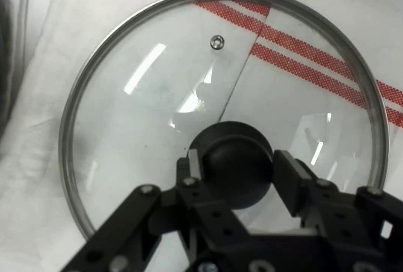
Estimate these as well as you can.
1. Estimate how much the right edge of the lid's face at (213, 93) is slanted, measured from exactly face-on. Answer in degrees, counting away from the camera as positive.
6
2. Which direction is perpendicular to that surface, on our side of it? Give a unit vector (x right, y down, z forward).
[0.06, 0.12, -0.99]
